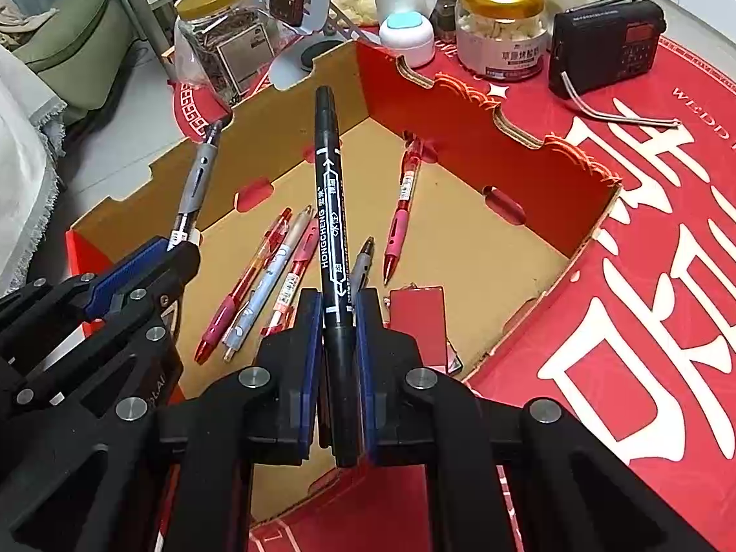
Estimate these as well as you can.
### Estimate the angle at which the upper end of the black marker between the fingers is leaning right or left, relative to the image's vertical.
left by 4 deg

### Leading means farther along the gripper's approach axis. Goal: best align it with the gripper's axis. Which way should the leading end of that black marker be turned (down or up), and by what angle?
turn it down by 40 deg

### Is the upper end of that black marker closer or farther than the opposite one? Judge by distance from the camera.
farther

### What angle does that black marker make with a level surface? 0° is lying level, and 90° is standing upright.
5 deg

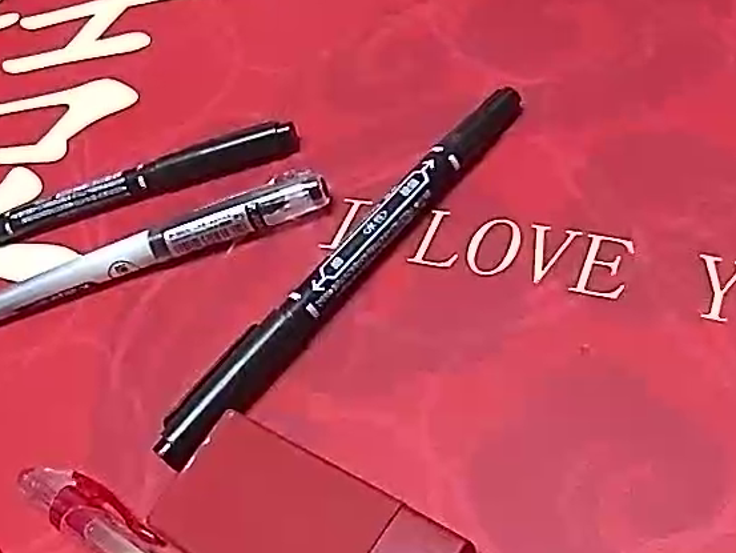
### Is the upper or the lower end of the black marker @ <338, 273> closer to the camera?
lower

